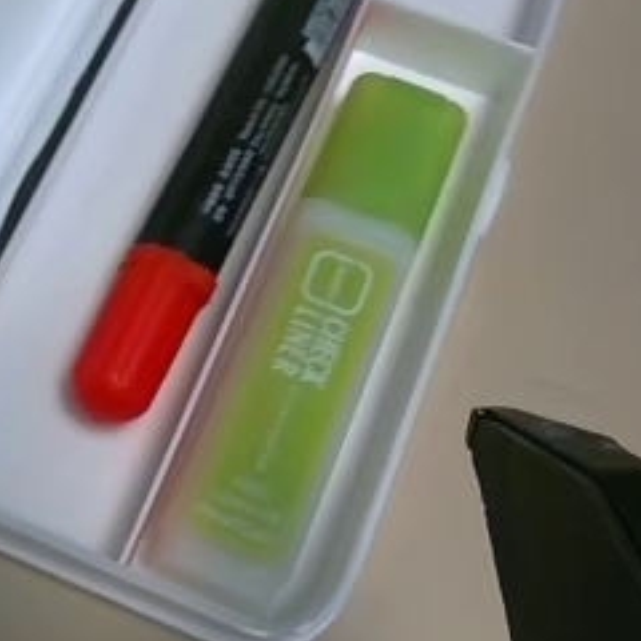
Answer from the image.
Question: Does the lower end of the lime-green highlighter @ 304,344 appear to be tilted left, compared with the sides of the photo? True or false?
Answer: true

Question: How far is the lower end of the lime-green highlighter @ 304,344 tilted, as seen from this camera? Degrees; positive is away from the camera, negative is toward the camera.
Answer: -27

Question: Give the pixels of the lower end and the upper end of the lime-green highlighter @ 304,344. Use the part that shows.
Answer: 203,590 and 411,83

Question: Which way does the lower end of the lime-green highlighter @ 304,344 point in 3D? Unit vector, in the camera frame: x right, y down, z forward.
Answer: x=-0.33, y=0.83, z=-0.44

